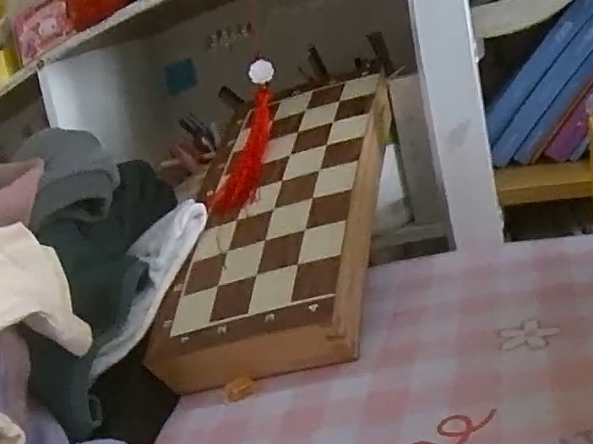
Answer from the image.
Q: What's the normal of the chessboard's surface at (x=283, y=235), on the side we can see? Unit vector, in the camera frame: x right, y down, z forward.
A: [-0.40, -0.69, -0.61]
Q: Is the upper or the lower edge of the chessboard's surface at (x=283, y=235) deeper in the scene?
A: the upper edge
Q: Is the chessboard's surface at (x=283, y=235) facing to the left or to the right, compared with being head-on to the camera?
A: to the left
